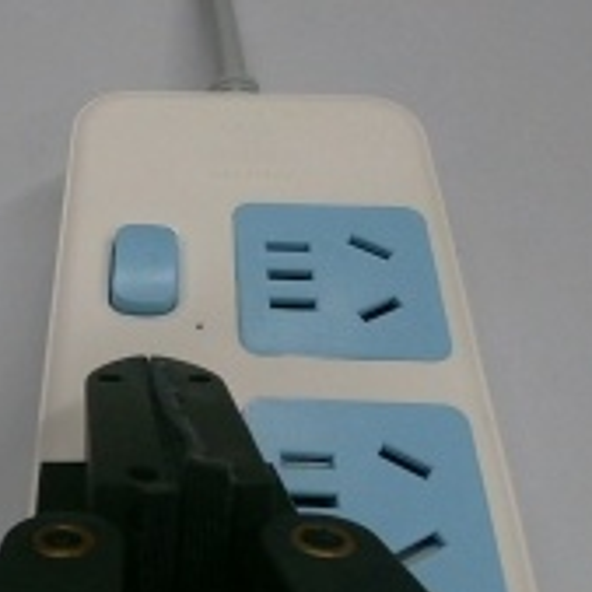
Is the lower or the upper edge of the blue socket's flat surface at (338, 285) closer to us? The lower edge.
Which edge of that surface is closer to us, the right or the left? The left edge.
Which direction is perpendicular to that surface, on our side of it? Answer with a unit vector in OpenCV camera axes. [0.18, -0.63, -0.75]
